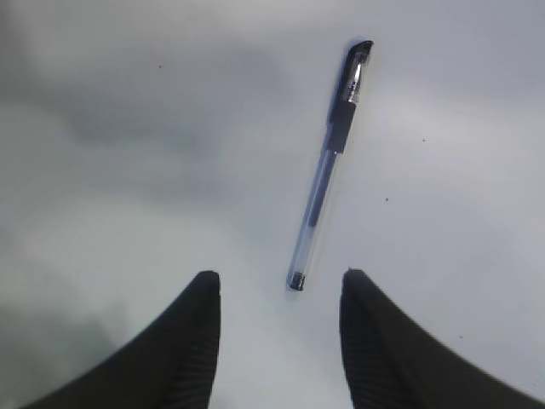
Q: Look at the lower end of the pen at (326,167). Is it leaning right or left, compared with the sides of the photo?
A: left
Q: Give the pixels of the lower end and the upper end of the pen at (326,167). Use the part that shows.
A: (291,288) and (363,39)
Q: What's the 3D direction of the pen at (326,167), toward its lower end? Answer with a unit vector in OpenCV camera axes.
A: (-0.28, 0.96, 0.02)
